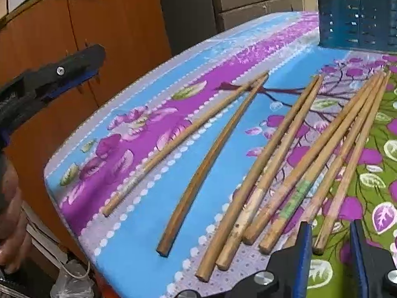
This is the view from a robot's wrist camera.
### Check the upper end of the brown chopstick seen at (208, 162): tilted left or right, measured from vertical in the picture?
right

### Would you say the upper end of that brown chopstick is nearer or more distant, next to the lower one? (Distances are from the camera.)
more distant

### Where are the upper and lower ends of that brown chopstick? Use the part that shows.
(267, 75) and (160, 254)

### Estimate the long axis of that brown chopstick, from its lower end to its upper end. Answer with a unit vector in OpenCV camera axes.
[0.45, -0.63, 0.63]

